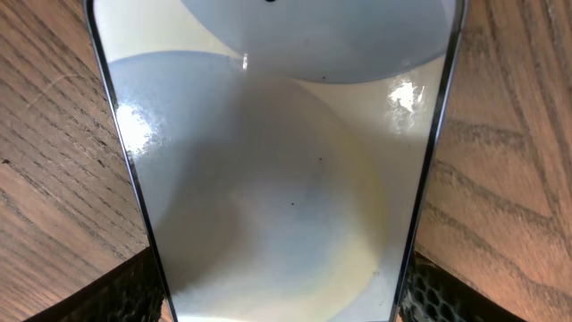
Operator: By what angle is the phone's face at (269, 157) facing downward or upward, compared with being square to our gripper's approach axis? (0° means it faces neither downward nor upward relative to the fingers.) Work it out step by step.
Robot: Normal (right, down, forward): x=-0.03, y=0.38, z=-0.92
Fingers: x=0.01, y=-0.44, z=0.90
Result: 3 degrees up.
